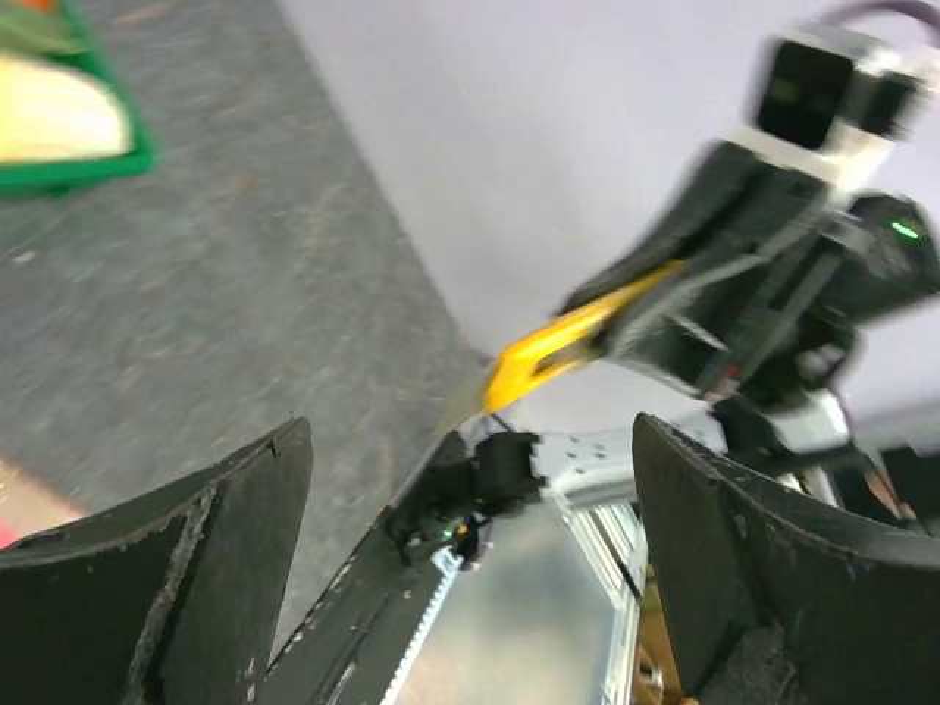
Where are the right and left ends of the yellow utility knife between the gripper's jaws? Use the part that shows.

x=676, y=258 and x=440, y=433

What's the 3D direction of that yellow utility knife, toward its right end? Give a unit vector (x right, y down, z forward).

x=0.72, y=-0.48, z=0.50

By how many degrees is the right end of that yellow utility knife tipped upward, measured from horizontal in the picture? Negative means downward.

36

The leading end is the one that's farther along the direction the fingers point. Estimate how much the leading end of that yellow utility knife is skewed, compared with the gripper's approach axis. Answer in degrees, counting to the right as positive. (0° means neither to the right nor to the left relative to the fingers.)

46

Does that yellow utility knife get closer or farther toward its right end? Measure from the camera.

Farther.

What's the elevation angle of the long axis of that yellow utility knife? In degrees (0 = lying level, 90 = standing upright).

30 degrees.

